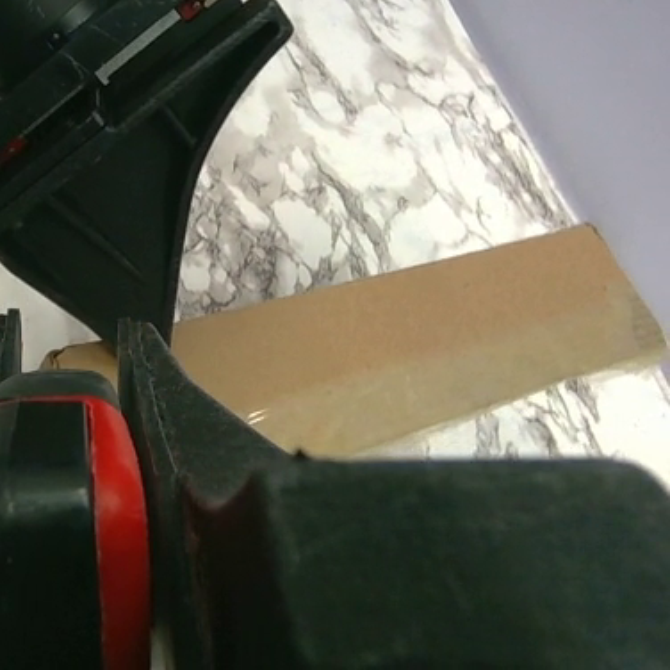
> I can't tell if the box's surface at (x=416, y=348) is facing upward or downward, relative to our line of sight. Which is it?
upward
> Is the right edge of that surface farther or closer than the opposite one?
farther
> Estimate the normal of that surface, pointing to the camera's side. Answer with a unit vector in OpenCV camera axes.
x=0.47, y=-0.34, z=-0.81
